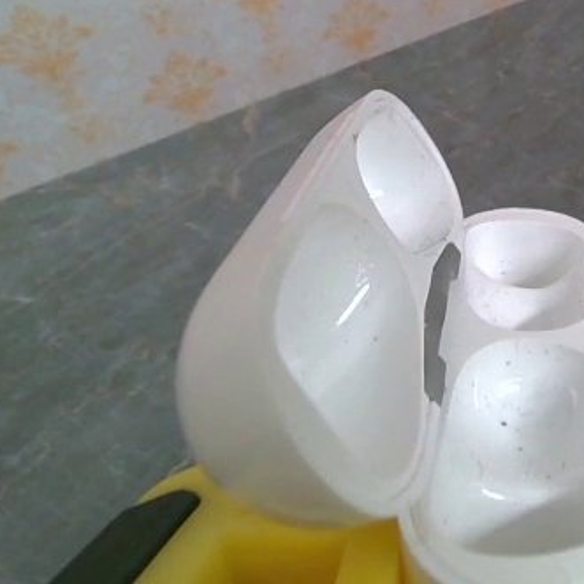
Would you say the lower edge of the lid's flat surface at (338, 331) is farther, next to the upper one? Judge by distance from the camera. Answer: no
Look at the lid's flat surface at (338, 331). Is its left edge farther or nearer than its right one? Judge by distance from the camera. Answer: nearer
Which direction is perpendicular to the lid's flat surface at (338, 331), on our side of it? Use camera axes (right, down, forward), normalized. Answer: [0.74, -0.35, -0.57]
